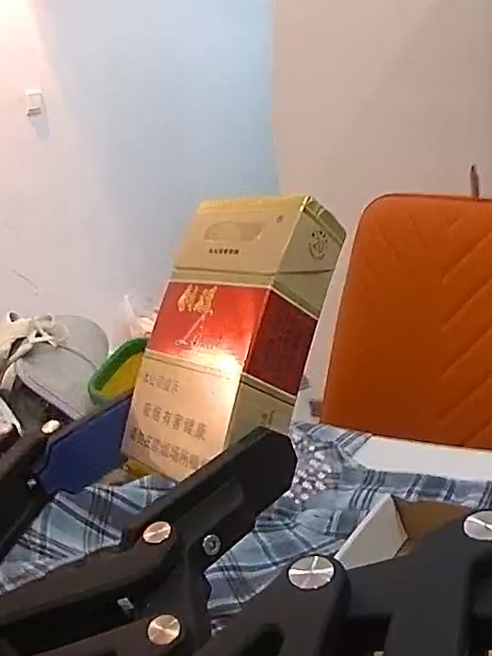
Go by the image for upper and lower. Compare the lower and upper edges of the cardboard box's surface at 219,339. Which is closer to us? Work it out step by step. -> Normal (right, down, forward): x=-0.70, y=-0.34, z=-0.64
Result: lower
